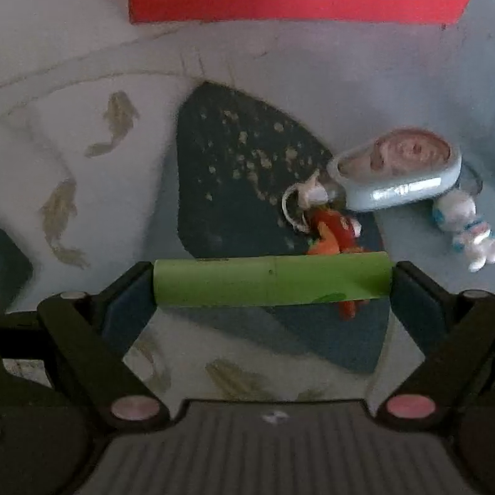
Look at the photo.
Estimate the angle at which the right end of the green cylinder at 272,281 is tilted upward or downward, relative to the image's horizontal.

1 degree up.

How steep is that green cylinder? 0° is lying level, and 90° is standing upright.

9 degrees.

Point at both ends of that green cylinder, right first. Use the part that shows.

392,276 and 153,281

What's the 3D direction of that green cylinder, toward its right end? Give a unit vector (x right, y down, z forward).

[1.00, -0.01, -0.03]

